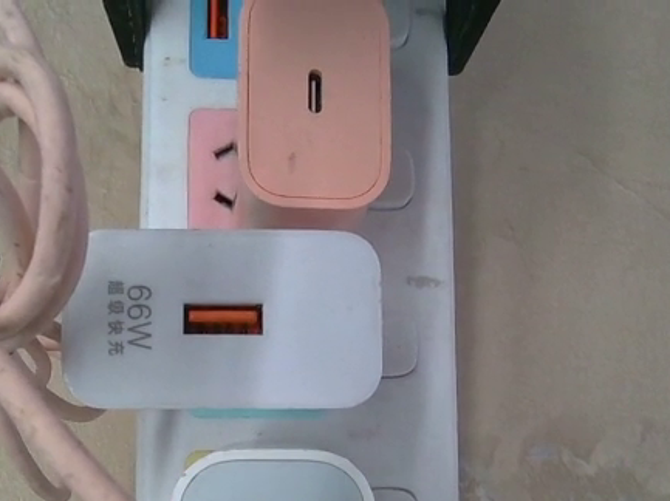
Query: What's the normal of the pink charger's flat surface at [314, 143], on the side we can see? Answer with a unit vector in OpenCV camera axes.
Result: (0.17, -0.23, -0.96)
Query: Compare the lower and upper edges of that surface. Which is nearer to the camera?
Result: the lower edge
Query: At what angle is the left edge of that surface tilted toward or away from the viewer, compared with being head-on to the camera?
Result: toward the viewer by 9°
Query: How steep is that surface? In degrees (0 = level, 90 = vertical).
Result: 10°
